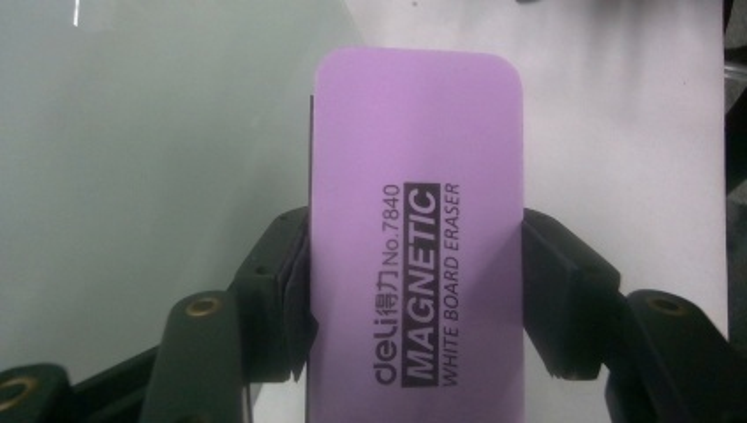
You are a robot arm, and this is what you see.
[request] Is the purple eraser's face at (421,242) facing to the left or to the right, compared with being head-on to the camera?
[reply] To the right
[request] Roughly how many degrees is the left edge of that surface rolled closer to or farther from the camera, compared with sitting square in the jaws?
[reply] Closer to the camera by 4°
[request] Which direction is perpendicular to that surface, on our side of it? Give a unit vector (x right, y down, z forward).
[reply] [0.08, -0.06, -1.00]
